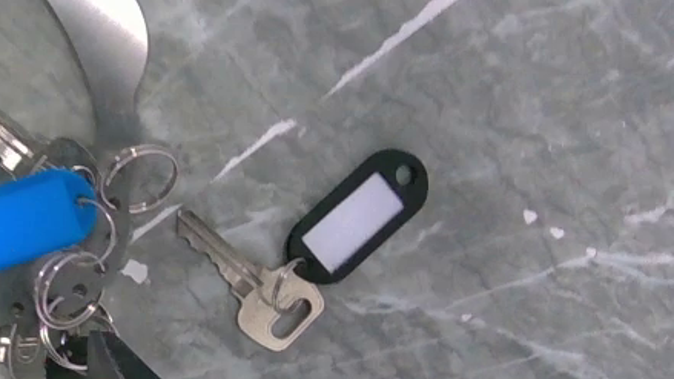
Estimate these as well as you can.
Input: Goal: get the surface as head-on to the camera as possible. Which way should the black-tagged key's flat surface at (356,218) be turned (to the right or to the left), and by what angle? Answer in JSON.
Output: {"turn": "left", "degrees": 29}
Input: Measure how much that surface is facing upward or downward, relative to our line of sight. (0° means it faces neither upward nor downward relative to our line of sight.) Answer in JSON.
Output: {"direction": "down", "degrees": 3}
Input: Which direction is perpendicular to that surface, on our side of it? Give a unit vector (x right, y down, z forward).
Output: (0.45, 0.01, -0.89)
